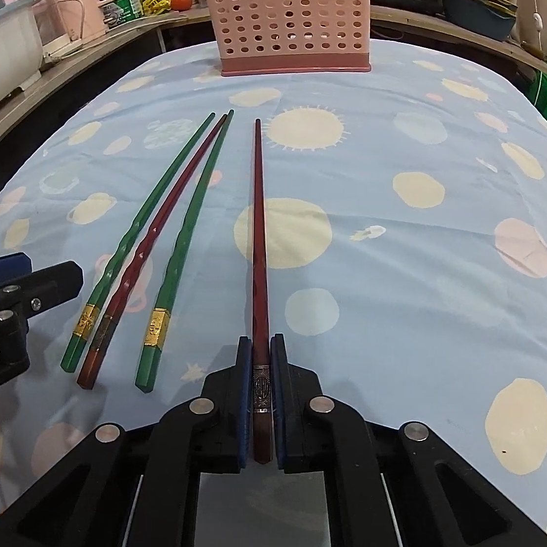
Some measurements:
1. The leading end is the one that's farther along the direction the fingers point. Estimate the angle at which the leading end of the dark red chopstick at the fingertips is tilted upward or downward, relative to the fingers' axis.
38° up
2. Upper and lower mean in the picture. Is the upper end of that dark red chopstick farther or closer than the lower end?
farther
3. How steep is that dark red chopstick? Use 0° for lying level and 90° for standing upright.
4°
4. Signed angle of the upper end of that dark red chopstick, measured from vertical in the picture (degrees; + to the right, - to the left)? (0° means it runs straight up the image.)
-1
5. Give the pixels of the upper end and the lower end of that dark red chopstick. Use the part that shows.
(257, 119) and (263, 464)
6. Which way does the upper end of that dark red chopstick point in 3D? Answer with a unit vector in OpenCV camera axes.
(-0.04, -0.80, 0.60)
